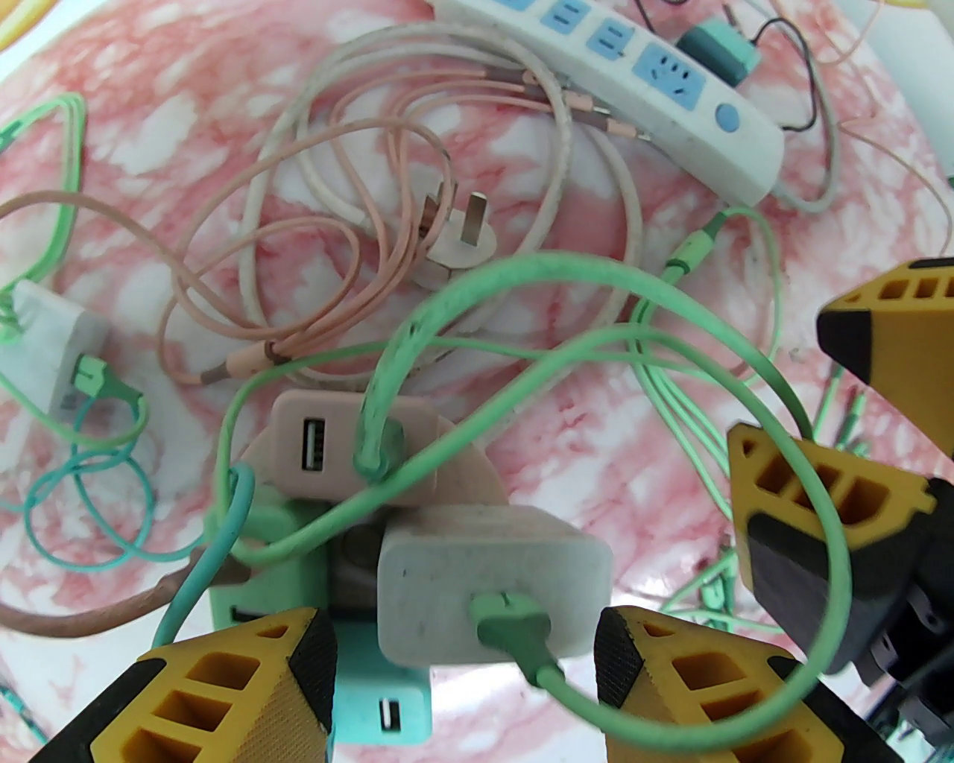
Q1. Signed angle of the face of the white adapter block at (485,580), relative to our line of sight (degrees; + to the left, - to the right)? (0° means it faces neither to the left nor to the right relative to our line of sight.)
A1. -9

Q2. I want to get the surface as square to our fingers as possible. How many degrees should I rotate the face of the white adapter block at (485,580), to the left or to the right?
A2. Turn it left by 4 degrees

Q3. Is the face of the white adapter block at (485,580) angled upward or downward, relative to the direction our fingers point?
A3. Up

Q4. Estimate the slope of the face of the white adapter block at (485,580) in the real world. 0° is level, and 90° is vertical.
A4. 1 degree

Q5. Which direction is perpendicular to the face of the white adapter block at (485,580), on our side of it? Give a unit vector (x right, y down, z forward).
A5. (0.14, -0.10, -0.99)

